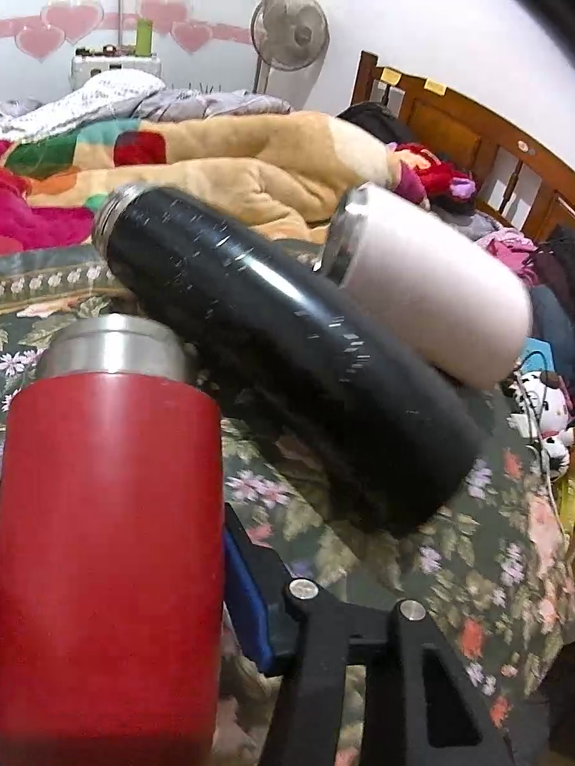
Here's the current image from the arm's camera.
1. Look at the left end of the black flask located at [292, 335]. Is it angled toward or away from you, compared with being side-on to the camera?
Away from me
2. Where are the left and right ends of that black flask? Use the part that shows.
[104, 203] and [451, 496]
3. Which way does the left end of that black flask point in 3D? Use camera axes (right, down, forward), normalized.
(-0.74, -0.65, 0.15)
